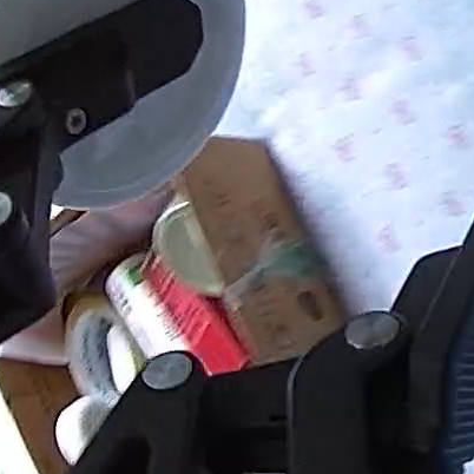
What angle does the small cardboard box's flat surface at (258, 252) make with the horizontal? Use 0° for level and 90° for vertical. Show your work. Normal (right, down, forward): [0.65, -0.43, -0.63]
Up: [-0.68, 0.07, -0.73]
Result: 89 deg
